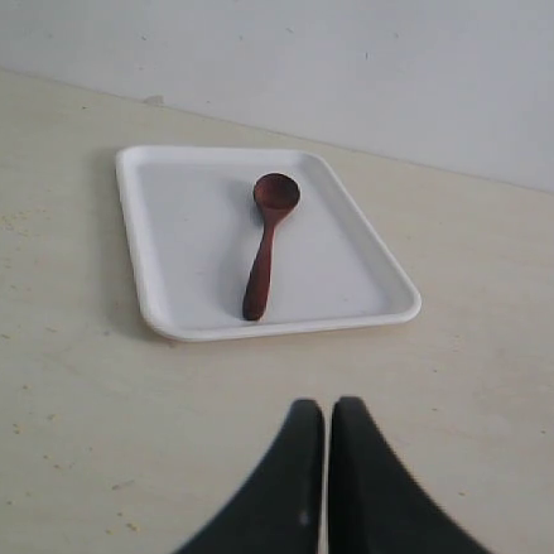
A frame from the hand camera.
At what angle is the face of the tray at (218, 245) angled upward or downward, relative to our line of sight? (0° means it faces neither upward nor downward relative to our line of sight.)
56° upward

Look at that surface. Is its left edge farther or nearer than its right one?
nearer

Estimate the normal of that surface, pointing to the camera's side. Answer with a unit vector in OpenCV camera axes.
[0.14, -0.80, -0.58]

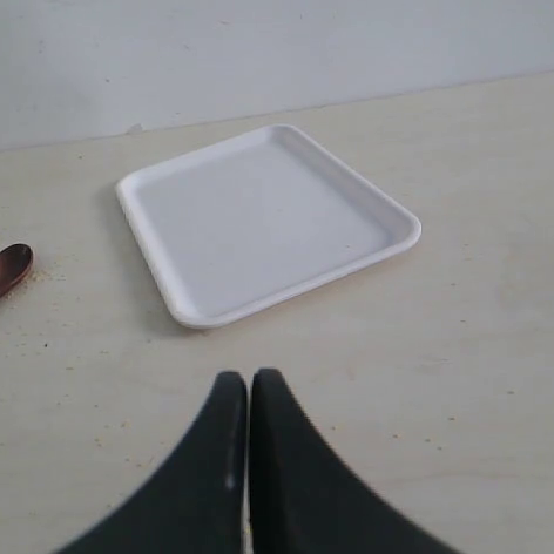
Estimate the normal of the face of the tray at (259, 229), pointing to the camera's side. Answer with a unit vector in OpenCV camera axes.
[-0.14, -0.77, -0.62]

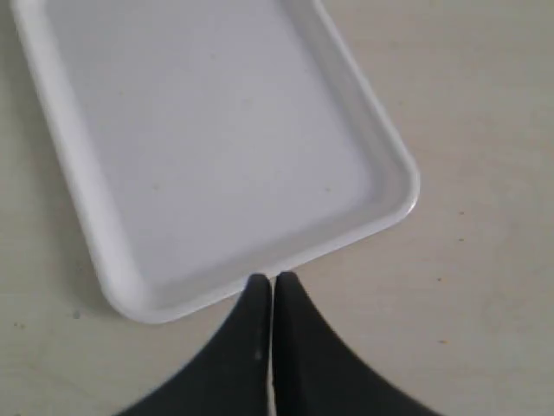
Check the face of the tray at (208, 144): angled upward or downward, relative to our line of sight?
upward

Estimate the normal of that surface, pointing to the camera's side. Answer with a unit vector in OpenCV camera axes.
[0.04, -0.28, -0.96]

